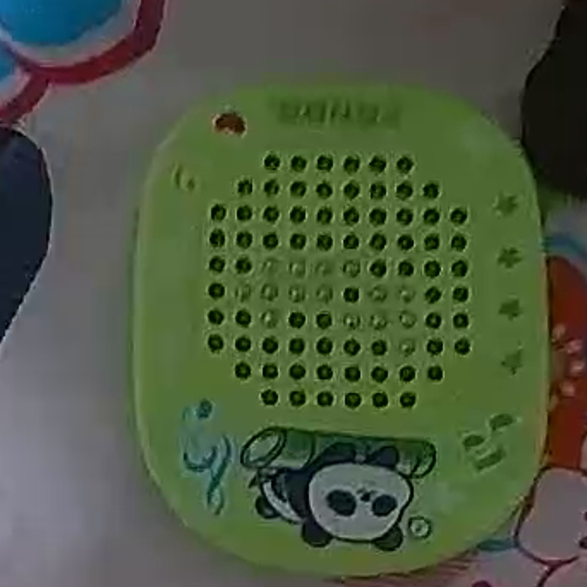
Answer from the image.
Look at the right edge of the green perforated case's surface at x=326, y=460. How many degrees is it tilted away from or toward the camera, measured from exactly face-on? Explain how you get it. Normal (right, down, forward): (-0.08, -0.04, -1.00)
Result: toward by 3°
